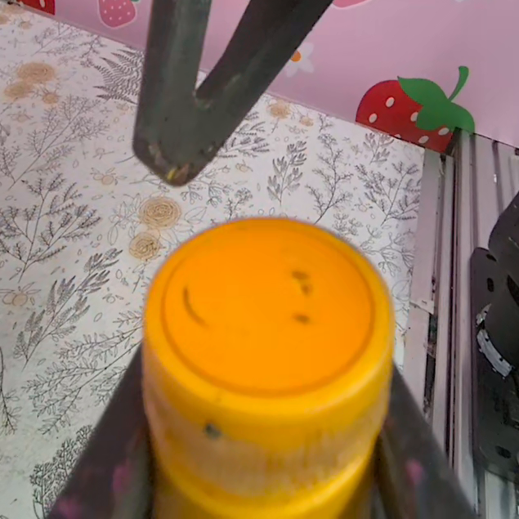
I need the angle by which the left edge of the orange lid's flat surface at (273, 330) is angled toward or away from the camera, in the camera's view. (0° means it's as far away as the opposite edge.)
2 degrees toward
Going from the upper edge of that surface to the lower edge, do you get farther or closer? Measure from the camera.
closer
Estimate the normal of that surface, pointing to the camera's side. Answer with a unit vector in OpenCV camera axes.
x=0.01, y=-0.65, z=-0.76
